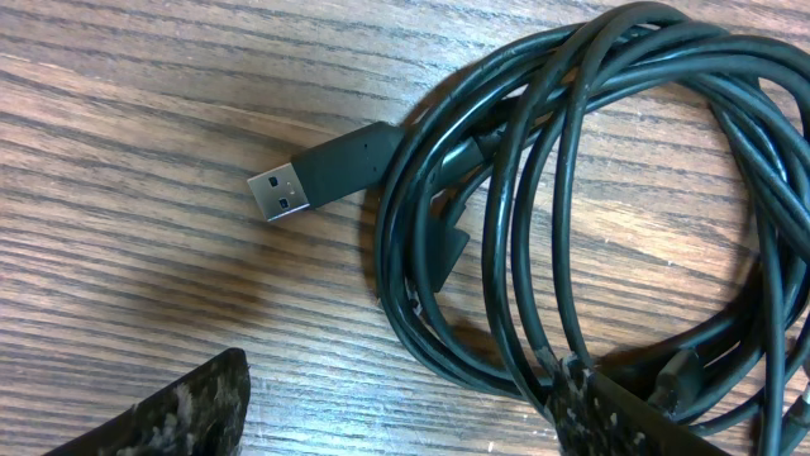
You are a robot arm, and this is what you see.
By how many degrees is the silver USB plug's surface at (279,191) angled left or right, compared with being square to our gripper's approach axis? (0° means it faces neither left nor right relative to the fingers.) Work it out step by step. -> Normal (right, down, forward): x=-0.10, y=0.28, z=-0.96
Fingers: x=0.00, y=-0.44, z=0.90
Result: Left by 5°.
